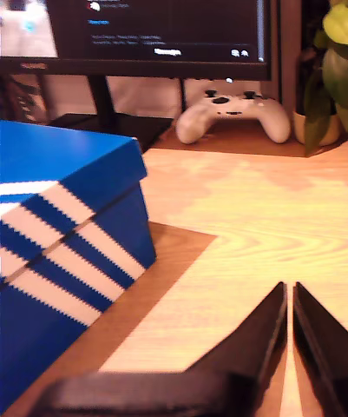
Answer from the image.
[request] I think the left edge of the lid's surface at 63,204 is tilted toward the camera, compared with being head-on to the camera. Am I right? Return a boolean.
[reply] True
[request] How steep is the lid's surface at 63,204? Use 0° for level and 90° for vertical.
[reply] 89°.
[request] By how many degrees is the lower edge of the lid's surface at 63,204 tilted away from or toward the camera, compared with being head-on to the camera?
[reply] Away by 12°.
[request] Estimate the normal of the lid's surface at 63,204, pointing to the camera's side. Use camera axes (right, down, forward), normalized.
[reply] [0.82, 0.16, -0.55]
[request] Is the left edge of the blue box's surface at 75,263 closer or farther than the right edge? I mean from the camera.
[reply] Closer.
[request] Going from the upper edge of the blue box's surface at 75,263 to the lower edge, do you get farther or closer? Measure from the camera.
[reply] Farther.
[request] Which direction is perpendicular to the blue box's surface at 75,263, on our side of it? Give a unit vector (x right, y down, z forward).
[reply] [0.84, 0.22, -0.51]
